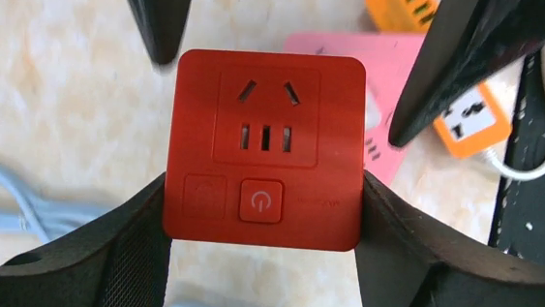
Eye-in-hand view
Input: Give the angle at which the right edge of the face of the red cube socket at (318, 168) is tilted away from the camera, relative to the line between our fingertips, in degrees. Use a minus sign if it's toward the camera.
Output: -1
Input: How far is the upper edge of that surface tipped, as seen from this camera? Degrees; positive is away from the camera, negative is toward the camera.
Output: 5
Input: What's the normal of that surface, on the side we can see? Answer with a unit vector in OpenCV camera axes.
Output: x=-0.01, y=-0.12, z=-0.99
